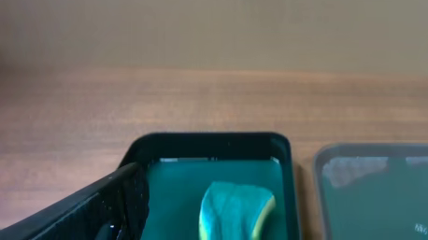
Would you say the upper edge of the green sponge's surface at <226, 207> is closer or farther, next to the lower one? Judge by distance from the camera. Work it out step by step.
Normal (right, down, forward): [-0.12, -0.79, -0.60]
Result: farther
